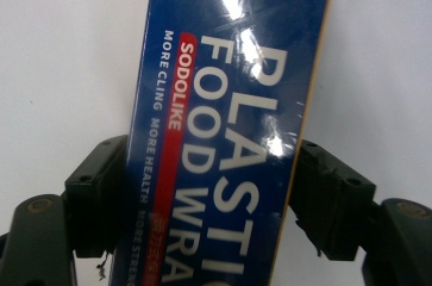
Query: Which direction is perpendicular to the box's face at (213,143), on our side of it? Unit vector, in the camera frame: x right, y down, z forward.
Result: [0.14, 0.09, -0.99]
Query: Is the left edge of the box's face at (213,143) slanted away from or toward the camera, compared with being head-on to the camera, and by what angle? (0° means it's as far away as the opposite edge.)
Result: 7 deg toward the camera.
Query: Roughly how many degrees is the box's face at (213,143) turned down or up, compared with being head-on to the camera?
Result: 5 deg down.
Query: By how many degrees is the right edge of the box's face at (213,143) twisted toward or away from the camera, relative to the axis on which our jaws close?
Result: 1 deg toward the camera.
